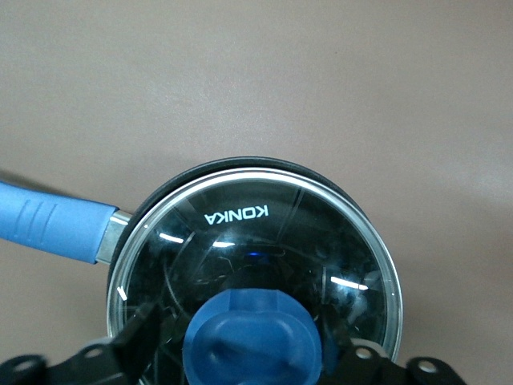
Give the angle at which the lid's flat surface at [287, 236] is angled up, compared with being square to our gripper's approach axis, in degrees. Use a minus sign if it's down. 2
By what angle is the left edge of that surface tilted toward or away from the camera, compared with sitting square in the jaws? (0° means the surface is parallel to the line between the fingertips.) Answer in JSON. {"direction": "toward", "degrees": 2}
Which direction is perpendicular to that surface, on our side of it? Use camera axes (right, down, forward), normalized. (0.02, 0.03, -1.00)
